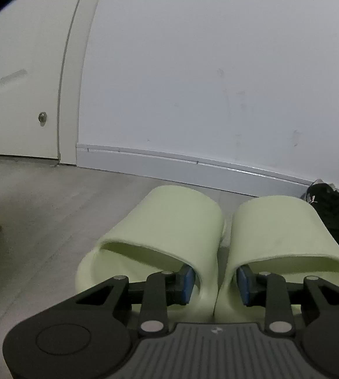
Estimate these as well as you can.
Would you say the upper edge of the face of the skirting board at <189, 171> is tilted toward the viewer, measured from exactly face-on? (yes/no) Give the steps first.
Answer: Normal (right, down, forward): [-0.30, 0.31, -0.90]
Result: Yes.
